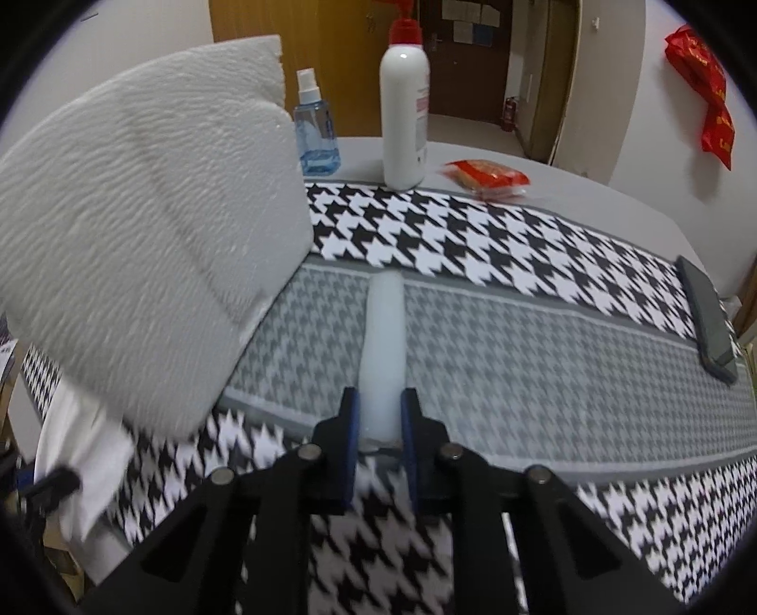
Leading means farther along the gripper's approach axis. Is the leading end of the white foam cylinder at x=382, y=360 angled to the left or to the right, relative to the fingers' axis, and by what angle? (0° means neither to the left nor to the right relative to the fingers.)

4° to the right

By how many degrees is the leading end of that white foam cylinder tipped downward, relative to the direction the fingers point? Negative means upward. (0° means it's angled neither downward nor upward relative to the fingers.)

-36

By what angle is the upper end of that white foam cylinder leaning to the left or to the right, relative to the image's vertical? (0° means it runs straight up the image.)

3° to the right

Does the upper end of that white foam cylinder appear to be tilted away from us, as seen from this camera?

Yes

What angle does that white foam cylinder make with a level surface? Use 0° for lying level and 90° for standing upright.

3°

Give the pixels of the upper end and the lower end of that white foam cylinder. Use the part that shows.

x=387, y=270 and x=376, y=449

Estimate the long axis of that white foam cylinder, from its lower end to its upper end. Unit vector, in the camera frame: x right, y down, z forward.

x=0.06, y=-0.75, z=0.66

